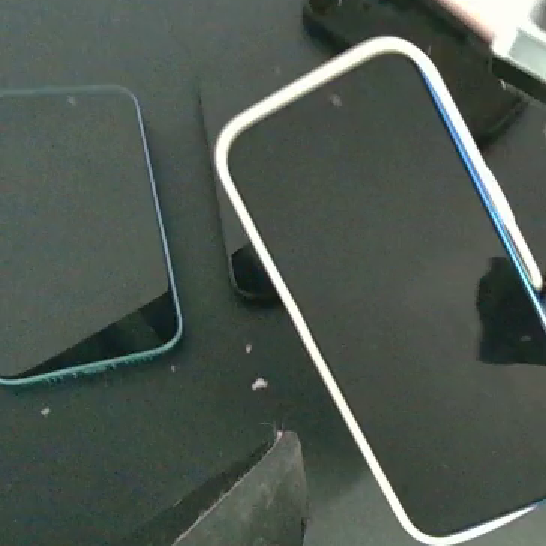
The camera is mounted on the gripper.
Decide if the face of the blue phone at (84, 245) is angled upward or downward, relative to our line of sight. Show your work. Normal (right, down, forward): (0.03, -0.45, -0.89)
Result: up
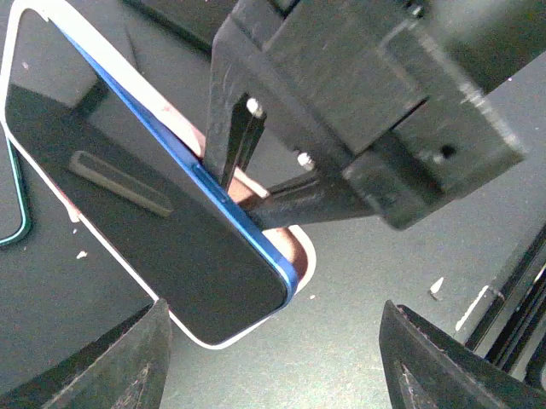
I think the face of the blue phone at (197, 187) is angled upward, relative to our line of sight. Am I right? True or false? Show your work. Normal (right, down, forward): (-0.47, 0.40, -0.79)
Result: false
